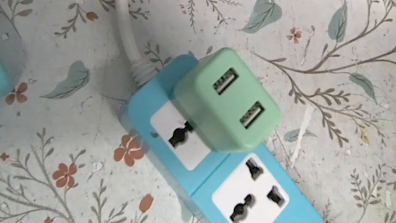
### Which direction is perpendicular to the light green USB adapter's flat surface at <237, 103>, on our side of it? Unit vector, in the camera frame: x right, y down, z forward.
x=0.27, y=-0.08, z=-0.96

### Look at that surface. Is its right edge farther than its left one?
Yes

